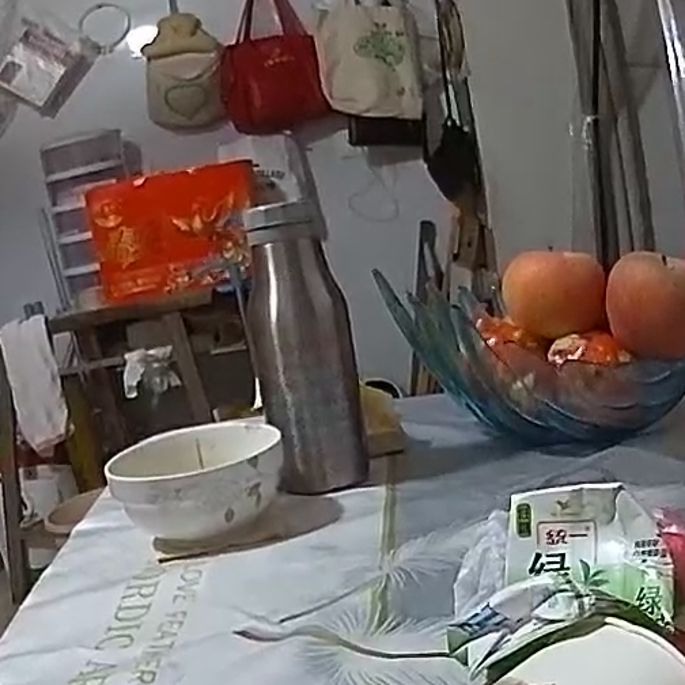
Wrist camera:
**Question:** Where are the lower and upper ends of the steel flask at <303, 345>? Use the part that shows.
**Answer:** <330, 492> and <274, 199>

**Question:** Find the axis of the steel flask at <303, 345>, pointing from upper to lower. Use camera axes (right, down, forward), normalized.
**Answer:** [0.17, 0.98, 0.03]

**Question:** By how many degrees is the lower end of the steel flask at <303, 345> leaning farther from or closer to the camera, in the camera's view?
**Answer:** 2° farther

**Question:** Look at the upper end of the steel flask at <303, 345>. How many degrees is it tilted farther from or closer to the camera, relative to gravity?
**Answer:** 7° farther

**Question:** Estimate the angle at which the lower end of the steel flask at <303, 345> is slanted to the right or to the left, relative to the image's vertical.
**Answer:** 11° right

